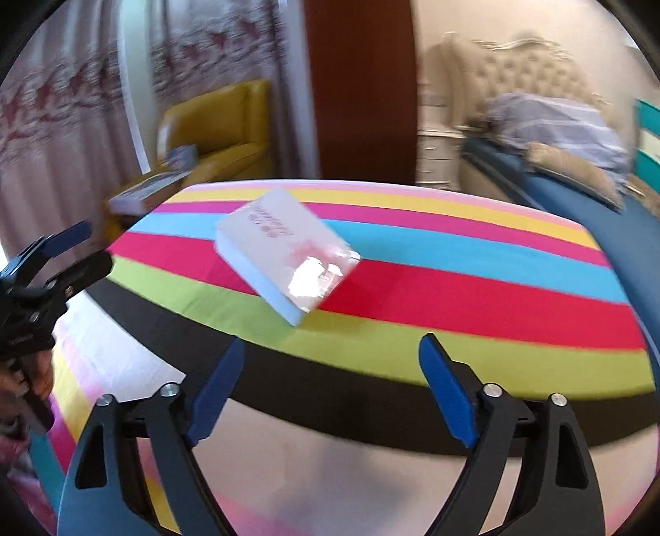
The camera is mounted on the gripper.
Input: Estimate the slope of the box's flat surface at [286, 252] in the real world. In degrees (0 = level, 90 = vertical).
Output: 32°
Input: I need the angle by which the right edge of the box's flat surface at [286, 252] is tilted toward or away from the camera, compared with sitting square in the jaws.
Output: 19° away
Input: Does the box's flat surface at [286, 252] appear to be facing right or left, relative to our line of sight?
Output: Right
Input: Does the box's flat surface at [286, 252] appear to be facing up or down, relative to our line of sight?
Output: Up
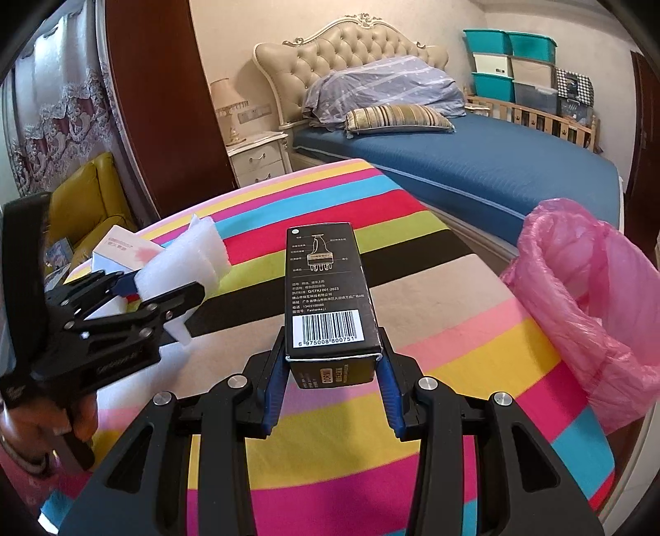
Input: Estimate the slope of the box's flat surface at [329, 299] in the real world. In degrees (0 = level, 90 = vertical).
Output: 8°
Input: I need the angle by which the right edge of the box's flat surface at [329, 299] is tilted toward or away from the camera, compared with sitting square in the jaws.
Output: 4° toward
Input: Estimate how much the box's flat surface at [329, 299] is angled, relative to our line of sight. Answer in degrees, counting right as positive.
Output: -5
